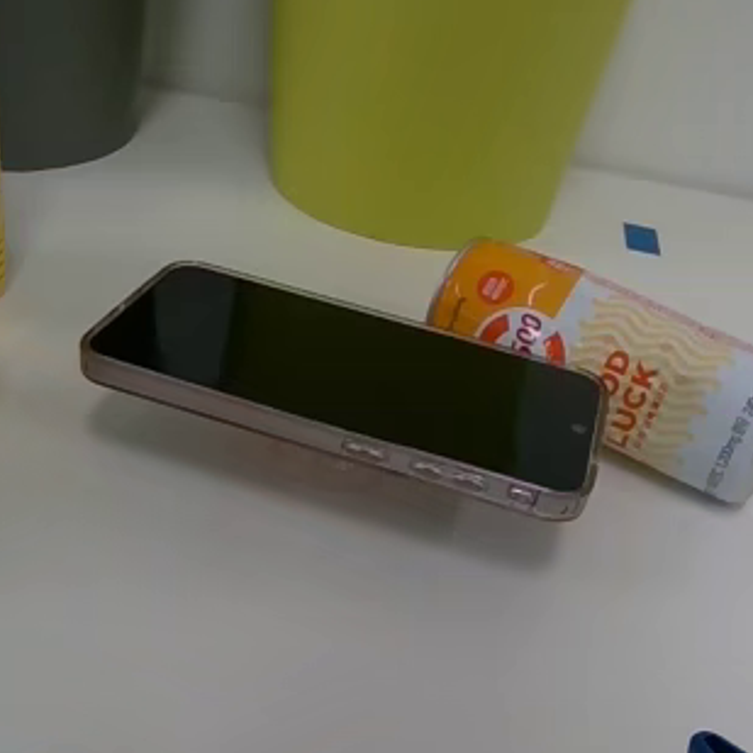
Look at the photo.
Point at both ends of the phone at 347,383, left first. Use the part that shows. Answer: 92,302 and 599,464
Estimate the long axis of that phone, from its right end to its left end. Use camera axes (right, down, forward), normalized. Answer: [-0.93, -0.30, 0.20]
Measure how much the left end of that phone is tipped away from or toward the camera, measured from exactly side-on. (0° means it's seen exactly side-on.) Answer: Away by 14°.
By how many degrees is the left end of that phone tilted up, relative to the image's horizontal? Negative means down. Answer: 18
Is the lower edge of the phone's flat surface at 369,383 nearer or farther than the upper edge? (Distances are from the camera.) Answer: Nearer.
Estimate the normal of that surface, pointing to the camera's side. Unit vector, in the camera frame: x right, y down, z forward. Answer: [0.16, -0.84, -0.51]
